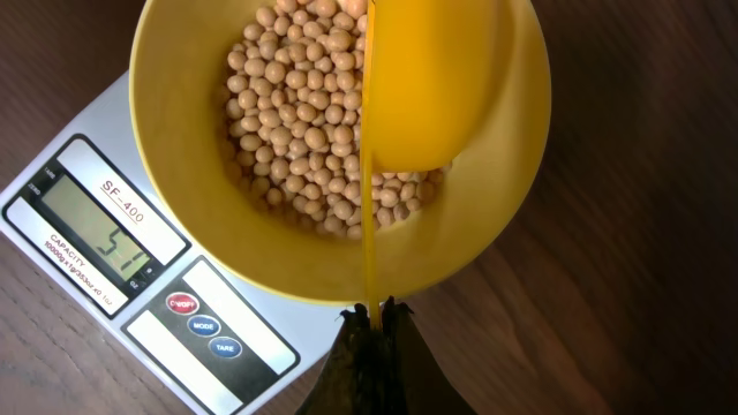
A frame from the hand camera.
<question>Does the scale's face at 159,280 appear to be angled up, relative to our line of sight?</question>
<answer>no</answer>
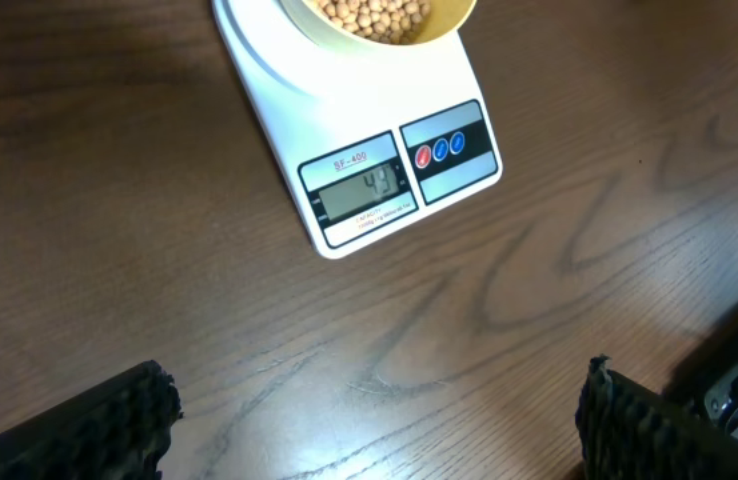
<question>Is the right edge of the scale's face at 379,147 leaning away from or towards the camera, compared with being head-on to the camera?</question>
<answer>away</answer>
